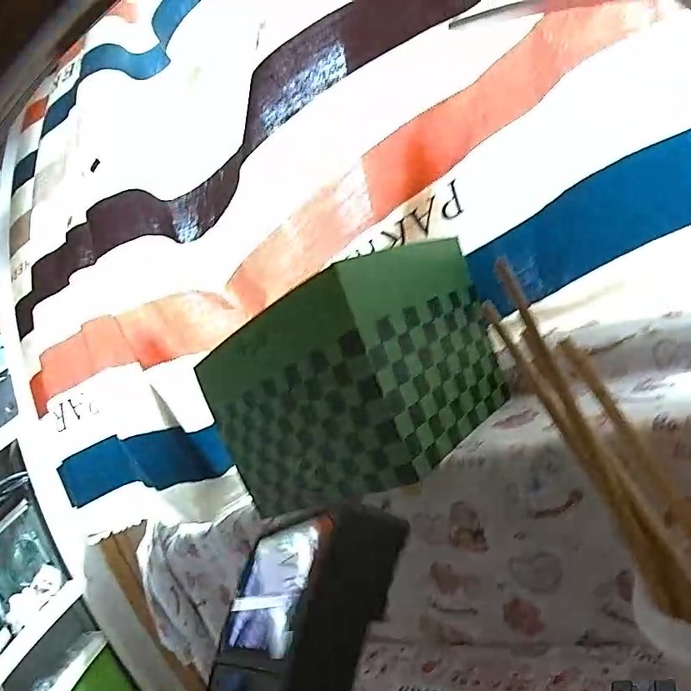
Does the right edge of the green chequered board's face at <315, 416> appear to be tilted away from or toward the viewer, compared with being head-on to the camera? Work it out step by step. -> Normal (right, down, forward): (-0.63, 0.28, -0.73)
Result: Toward the viewer.
